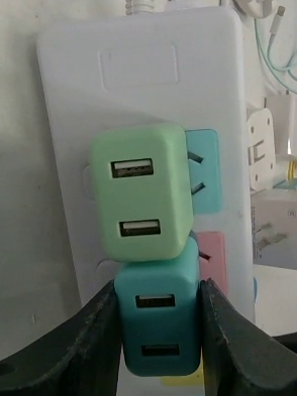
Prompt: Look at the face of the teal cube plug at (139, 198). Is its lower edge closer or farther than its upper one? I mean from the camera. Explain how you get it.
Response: Normal (right, down, forward): [-0.07, 0.20, -0.98]
Result: Farther

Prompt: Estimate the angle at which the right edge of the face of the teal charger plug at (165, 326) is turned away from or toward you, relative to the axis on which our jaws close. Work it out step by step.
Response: Normal (right, down, forward): [-0.11, 0.16, -0.98]
Line between the fingertips: [1.00, 0.00, -0.08]
Result: 2° toward me

